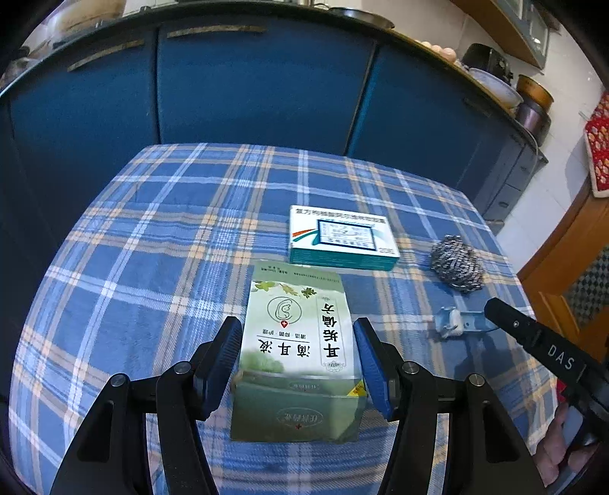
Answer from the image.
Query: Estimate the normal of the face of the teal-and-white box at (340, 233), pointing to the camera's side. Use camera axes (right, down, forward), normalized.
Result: (0.15, -0.65, -0.75)
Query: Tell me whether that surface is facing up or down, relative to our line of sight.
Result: up
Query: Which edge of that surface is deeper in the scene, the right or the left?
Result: right
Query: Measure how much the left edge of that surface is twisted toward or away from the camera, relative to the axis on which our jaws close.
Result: 7° toward
